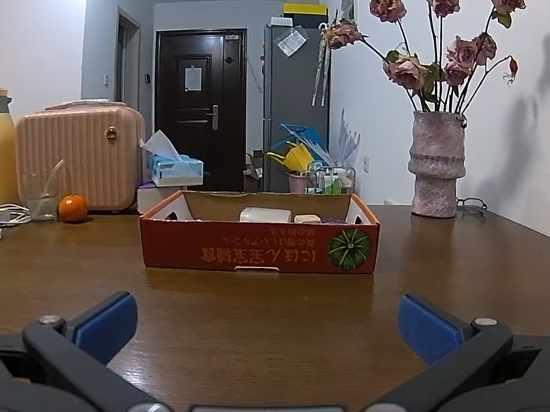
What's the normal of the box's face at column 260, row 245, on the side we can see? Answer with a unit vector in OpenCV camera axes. x=-0.03, y=0.23, z=-0.97
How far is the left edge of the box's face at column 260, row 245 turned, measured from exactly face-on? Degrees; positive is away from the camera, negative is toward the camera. 4
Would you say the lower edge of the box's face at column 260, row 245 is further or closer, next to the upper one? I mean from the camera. Further
